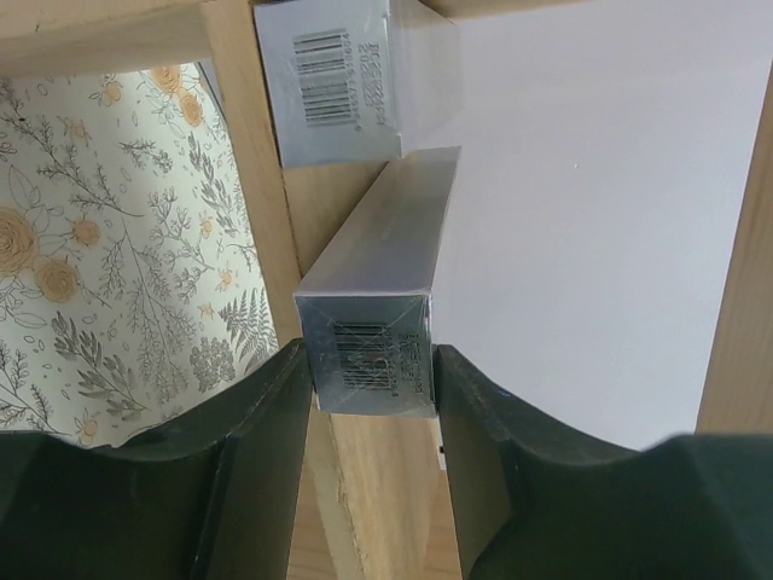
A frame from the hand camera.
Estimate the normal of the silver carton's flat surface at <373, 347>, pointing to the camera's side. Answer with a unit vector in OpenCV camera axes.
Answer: [-0.17, 0.45, -0.88]
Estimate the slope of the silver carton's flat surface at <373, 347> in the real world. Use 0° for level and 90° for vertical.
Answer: 86 degrees
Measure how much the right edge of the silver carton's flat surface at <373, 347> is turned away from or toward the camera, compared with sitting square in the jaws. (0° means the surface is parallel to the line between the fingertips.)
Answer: toward by 10 degrees
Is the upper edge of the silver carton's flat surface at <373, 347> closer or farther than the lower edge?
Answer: closer
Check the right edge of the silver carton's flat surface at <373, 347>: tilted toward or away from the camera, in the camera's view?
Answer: toward
